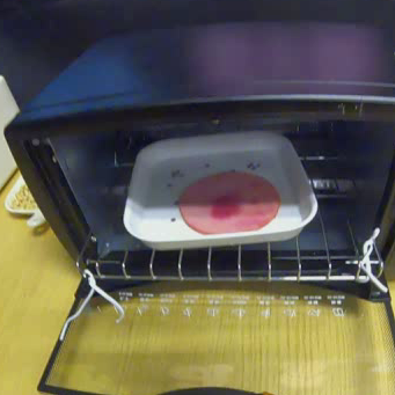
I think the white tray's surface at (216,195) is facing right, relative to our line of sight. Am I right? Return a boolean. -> False
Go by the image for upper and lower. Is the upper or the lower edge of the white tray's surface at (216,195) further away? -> The upper edge
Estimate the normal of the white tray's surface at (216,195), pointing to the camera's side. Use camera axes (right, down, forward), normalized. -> (-0.13, -0.74, -0.66)
